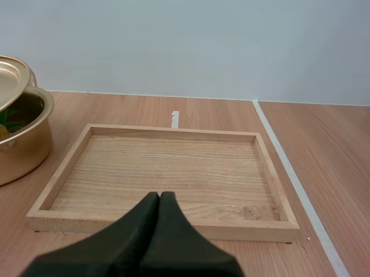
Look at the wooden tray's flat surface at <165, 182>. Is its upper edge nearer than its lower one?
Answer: no
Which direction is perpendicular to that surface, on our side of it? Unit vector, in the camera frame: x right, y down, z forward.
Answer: (0.05, -0.79, -0.61)
